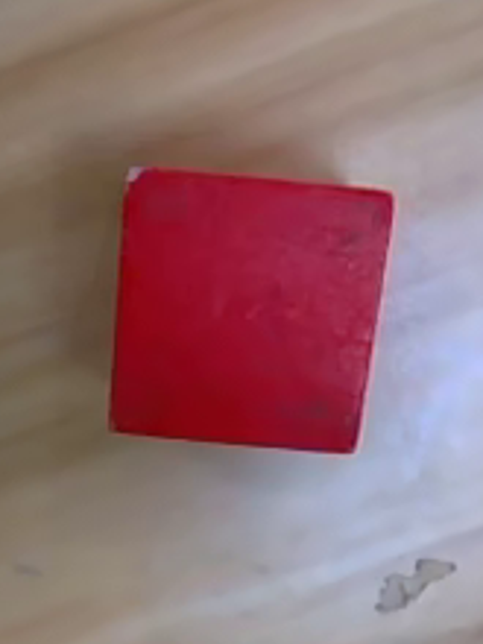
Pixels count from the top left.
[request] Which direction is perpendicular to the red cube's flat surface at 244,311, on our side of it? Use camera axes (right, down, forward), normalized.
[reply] [0.05, 0.13, -0.99]
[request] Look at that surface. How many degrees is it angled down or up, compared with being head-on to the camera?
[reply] down by 7°
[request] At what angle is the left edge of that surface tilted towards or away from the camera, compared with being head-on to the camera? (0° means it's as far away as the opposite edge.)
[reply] towards by 3°
